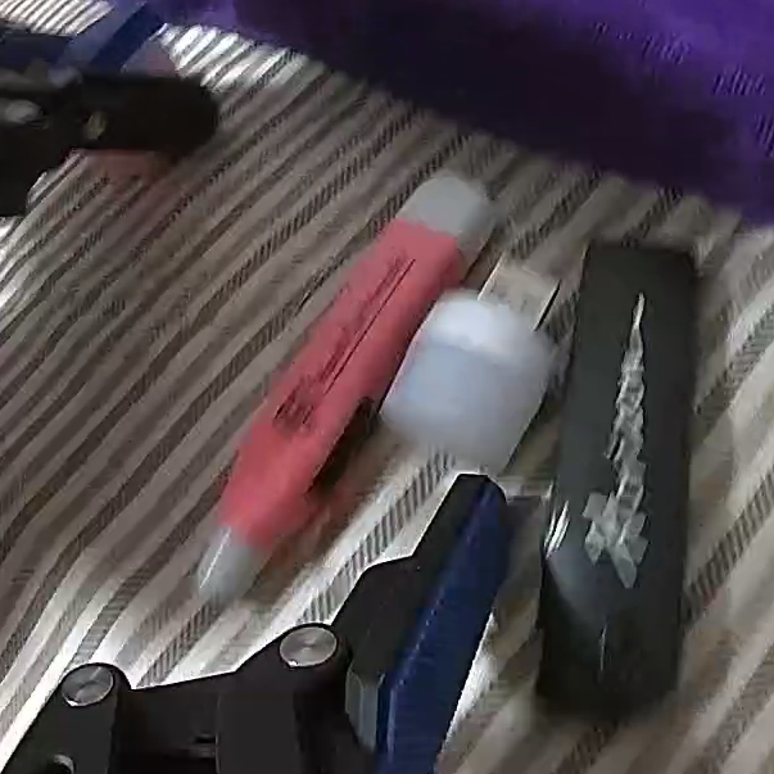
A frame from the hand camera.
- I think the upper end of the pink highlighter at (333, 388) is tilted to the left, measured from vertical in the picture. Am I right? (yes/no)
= no
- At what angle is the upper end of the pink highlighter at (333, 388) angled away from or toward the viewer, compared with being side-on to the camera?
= away by 10°
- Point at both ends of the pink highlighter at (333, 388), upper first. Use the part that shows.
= (470, 181) and (211, 604)
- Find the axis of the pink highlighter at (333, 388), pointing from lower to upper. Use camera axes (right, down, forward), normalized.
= [0.52, -0.83, 0.20]
